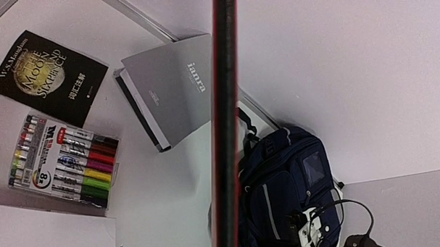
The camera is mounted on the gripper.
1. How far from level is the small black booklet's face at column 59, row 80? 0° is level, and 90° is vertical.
1 deg
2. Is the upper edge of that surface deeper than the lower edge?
yep
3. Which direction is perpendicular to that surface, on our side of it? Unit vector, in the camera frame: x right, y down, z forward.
x=0.66, y=-0.29, z=-0.70
